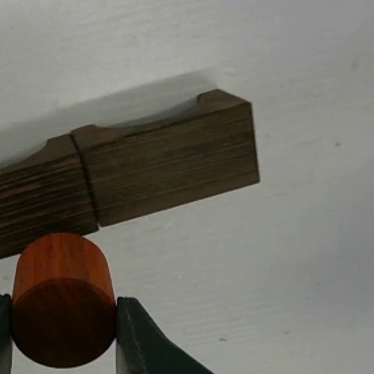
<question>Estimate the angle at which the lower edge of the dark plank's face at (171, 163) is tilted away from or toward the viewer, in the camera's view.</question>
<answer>away by 15°</answer>
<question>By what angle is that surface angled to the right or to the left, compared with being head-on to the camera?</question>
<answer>right by 19°</answer>
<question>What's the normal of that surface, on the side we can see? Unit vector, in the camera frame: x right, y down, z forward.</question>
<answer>(0.35, 0.29, -0.89)</answer>
